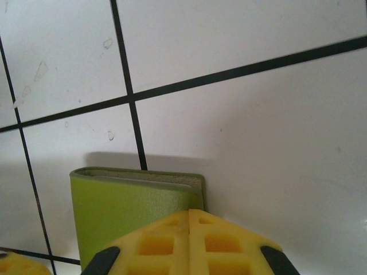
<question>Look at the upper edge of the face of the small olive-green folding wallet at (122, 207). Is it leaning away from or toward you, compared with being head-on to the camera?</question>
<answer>toward</answer>
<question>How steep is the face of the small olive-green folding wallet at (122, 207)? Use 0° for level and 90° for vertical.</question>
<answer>1°</answer>
